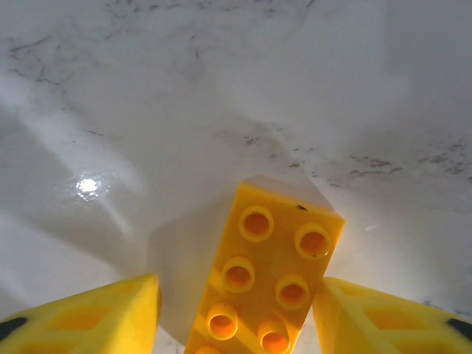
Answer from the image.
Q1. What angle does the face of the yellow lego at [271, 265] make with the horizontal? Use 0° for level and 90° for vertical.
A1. 5°.

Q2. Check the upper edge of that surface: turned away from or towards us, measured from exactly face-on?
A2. Towards.

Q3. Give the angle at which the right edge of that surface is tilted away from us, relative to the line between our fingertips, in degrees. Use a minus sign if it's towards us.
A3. -7

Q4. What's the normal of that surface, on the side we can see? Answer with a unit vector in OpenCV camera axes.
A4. [-0.13, 0.13, -0.98]

